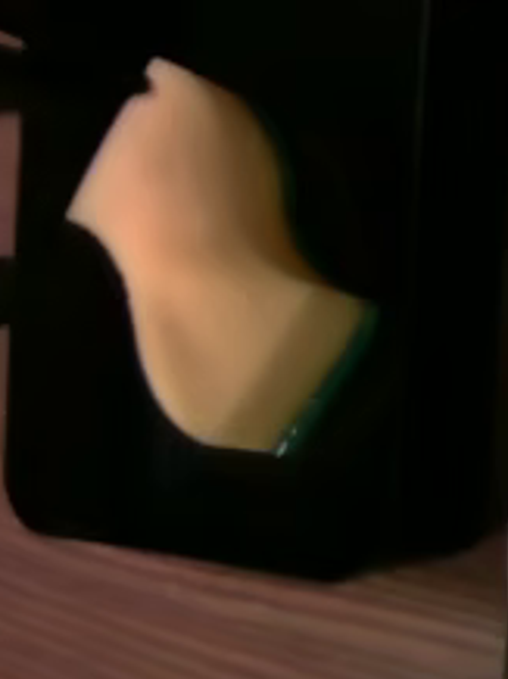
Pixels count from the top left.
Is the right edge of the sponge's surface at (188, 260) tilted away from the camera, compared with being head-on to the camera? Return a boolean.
False

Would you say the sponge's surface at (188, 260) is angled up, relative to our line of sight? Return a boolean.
True

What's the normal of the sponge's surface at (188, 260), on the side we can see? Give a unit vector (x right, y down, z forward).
(-0.79, -0.14, -0.59)

